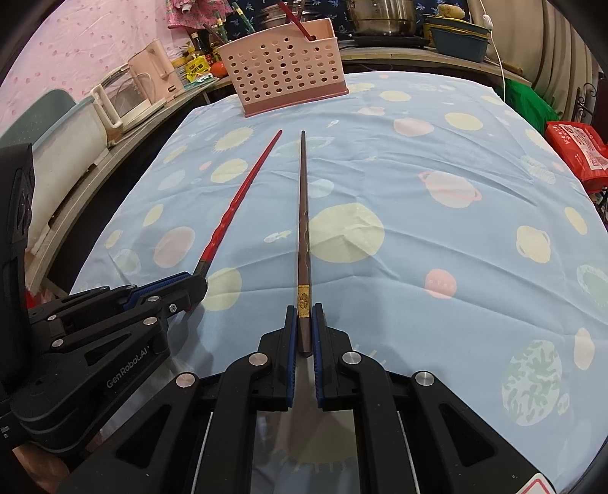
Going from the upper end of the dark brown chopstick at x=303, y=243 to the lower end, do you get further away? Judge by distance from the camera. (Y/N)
N
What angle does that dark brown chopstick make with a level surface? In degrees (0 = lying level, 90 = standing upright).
1 degree
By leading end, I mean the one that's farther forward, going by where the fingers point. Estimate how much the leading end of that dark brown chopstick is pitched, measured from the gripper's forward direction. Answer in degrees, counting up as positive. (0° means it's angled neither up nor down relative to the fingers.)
39
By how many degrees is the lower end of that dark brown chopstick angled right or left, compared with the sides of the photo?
0 degrees
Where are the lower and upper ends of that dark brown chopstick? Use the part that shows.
x=304, y=357 and x=303, y=130
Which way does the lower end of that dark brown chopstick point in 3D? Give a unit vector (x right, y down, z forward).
[0.00, 0.78, -0.62]
